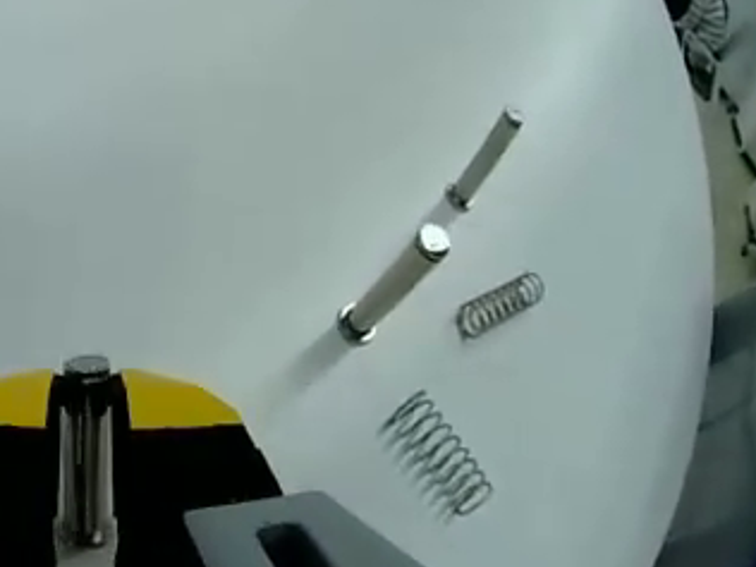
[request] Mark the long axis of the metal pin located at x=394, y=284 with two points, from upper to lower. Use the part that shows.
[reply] x=442, y=229 and x=343, y=336
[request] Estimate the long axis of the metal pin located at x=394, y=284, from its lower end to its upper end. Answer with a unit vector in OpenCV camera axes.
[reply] (0.45, -0.48, -0.75)
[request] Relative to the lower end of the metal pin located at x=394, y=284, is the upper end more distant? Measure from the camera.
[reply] no
